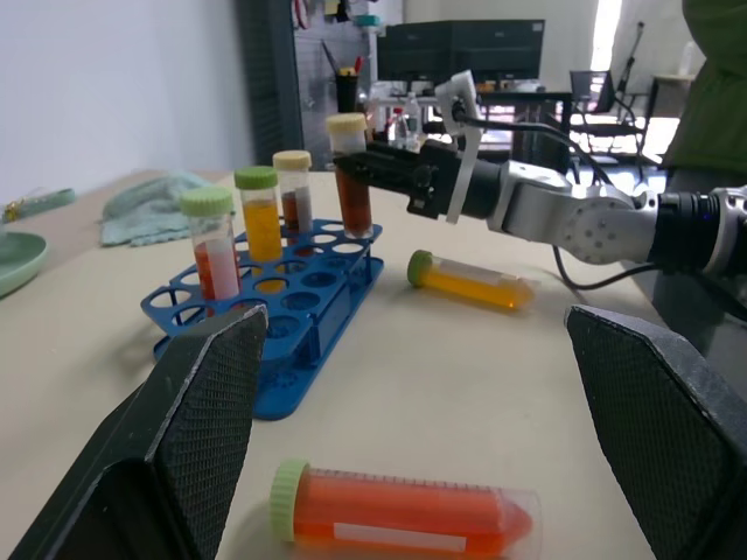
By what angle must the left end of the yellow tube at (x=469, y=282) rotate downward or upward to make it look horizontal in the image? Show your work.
Ends: left (x=408, y=266); right (x=532, y=300)
Result: turn it 15 degrees down
